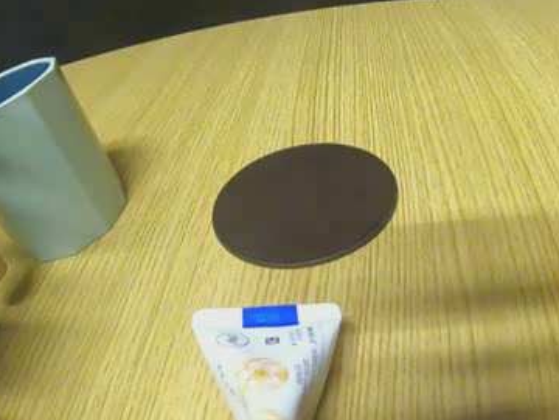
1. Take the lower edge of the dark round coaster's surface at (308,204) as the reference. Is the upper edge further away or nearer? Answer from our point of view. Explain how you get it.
Normal (right, down, forward): [-0.23, -0.71, -0.67]
Result: further away
